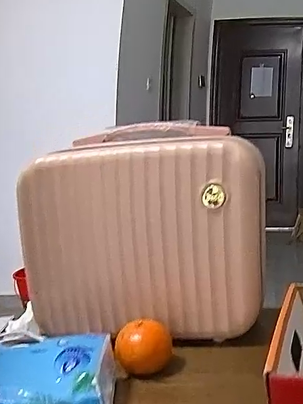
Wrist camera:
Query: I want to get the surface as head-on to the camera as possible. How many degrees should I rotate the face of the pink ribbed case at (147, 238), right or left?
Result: turn it 17 degrees right
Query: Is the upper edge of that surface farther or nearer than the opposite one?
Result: nearer
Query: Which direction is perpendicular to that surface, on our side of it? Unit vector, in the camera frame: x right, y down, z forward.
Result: [-0.29, 0.13, -0.95]
